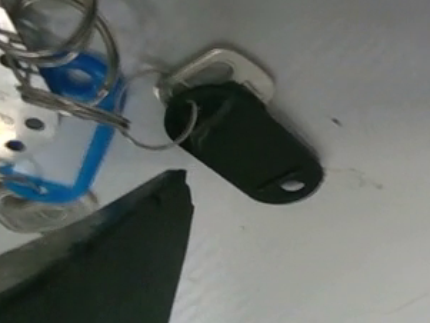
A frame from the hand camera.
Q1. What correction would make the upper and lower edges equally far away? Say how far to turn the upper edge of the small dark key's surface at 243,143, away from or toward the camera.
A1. Turn it away from the camera by 46°.

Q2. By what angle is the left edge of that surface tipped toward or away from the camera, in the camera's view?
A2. Toward by 2°.

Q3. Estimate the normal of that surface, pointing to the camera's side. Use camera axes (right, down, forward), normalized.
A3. (0.00, 0.74, -0.67)

